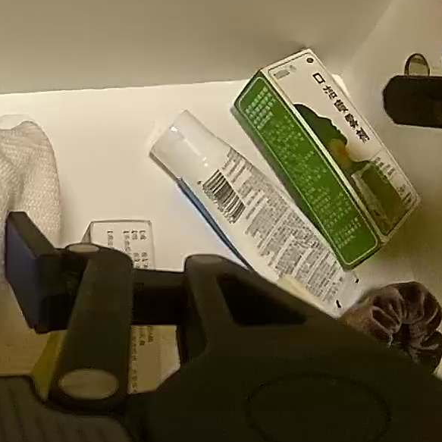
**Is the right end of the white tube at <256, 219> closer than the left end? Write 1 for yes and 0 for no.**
0

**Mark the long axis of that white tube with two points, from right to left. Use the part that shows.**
<342, 309> and <164, 131>

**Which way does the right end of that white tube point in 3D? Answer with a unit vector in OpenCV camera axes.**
x=0.71, y=0.66, z=0.24

